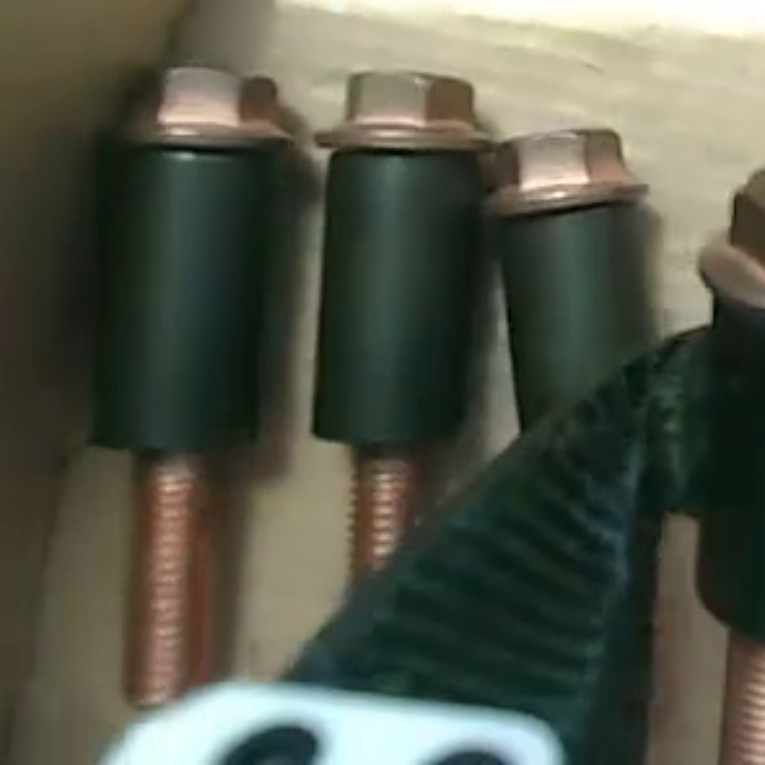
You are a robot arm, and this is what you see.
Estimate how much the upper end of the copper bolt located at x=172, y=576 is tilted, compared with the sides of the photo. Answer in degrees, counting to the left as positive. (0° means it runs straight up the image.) -4
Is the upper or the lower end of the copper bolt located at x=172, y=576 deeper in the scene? the lower end
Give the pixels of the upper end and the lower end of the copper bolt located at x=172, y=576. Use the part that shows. x=181, y=453 and x=164, y=705
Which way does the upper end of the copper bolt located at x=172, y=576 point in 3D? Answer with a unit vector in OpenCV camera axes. x=0.04, y=-0.98, z=-0.19
